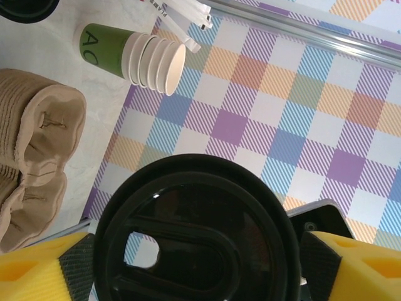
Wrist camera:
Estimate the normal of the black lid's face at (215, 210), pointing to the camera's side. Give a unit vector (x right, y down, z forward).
[-0.08, -0.10, -0.99]

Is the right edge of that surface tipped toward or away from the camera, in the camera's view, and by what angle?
Toward the camera by 1°.

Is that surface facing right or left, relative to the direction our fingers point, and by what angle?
Left by 6°.

